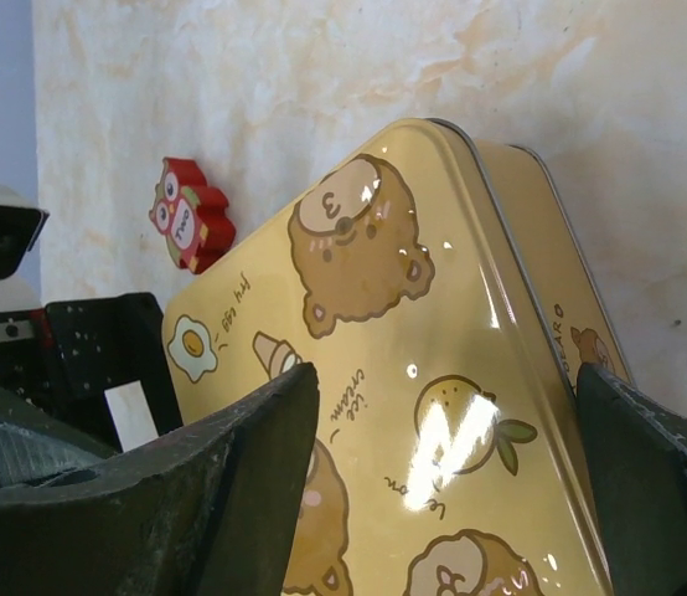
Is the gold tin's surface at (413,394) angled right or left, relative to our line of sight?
Left
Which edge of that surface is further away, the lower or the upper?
Lower
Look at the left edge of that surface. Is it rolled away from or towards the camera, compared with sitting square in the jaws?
Away
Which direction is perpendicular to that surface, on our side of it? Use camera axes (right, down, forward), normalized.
(-0.73, 0.08, -0.67)
